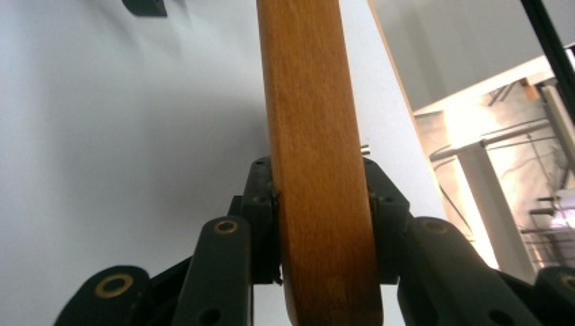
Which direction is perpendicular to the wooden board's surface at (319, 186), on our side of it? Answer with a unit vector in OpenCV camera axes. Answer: (0.07, -0.16, -0.99)
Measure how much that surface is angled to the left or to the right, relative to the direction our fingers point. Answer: 4 degrees right
